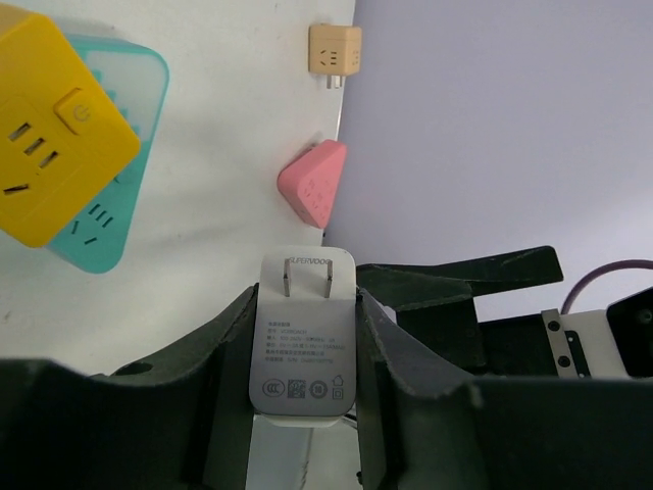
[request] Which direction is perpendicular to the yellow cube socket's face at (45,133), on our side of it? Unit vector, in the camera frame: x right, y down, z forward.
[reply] [0.84, 0.36, -0.40]
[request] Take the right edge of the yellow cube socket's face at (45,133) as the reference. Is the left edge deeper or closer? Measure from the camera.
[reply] Closer.
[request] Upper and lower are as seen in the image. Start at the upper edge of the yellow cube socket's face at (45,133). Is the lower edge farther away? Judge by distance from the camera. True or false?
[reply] True.
